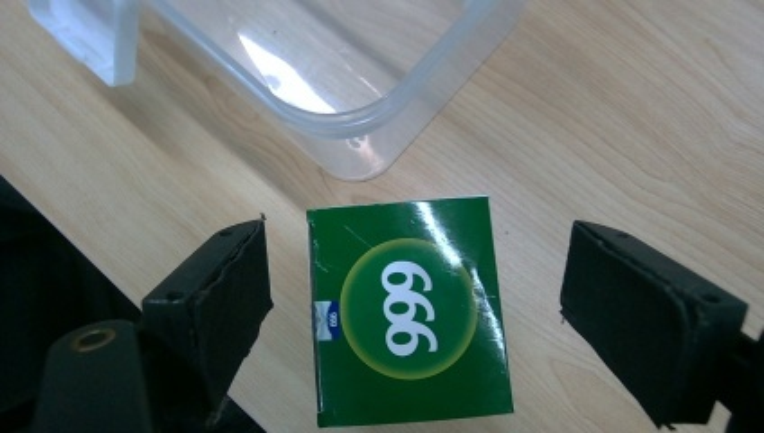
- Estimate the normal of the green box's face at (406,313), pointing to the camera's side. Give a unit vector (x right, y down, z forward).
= [-0.01, -0.15, -0.99]
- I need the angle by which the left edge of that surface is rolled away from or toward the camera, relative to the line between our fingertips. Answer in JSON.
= {"direction": "away", "degrees": 1}
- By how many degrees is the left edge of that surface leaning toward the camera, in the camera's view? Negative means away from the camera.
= 3
